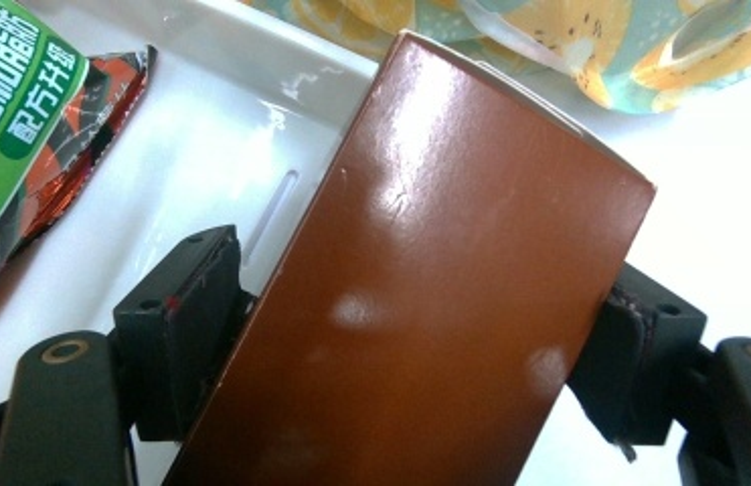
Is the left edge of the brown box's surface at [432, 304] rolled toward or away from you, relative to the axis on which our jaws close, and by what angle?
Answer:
Toward me by 6°
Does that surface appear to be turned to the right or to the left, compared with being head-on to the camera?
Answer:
To the right
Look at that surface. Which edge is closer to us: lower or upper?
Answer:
The upper edge
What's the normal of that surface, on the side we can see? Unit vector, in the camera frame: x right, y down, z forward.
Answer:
x=0.17, y=0.10, z=-0.98
